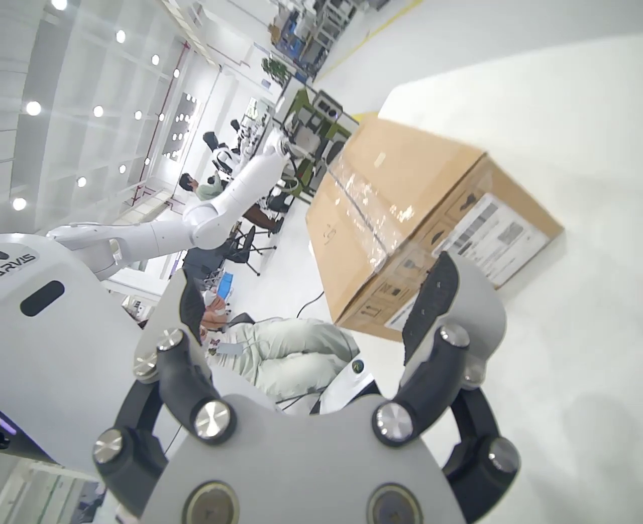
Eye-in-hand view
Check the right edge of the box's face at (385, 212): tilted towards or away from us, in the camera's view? towards
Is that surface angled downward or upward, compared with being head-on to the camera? up
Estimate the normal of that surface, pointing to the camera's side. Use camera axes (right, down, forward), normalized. (-0.84, -0.34, -0.43)
